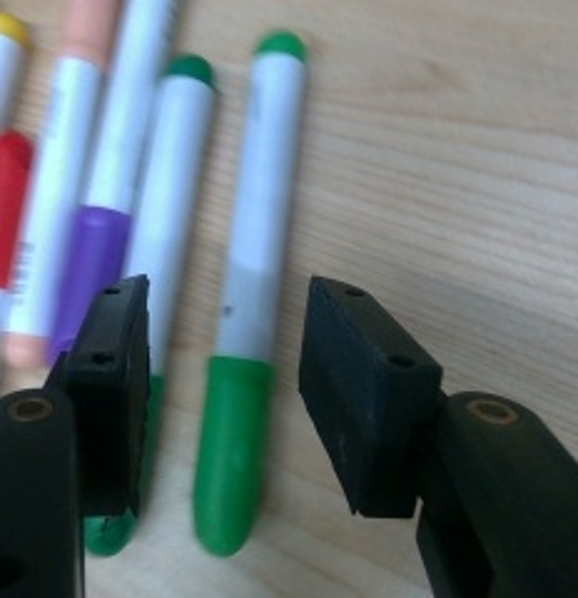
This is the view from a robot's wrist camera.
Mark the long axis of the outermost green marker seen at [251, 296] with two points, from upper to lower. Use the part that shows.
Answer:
[285, 31] and [217, 556]
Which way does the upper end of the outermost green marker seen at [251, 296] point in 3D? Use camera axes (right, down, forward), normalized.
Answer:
(0.12, -0.98, 0.14)
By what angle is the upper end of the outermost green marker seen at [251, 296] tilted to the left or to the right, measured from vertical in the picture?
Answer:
Right by 7°
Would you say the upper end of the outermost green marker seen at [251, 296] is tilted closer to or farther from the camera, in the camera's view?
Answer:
Farther
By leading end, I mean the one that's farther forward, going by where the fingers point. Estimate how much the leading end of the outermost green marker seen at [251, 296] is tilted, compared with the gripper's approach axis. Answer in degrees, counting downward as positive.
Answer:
-65
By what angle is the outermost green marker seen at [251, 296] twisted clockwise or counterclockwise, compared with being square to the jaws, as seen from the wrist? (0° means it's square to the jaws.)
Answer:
CW by 9°
